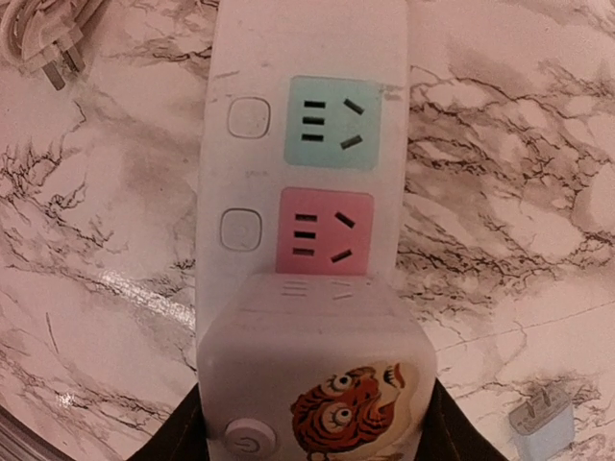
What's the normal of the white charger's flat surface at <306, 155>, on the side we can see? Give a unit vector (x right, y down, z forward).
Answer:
[0.00, 0.10, -0.99]
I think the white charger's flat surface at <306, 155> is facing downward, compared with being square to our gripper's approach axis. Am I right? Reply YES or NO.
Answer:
NO
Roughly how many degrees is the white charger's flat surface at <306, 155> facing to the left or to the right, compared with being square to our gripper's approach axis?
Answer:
to the left by 1°
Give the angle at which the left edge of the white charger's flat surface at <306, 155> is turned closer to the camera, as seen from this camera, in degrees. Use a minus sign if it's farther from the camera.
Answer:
0
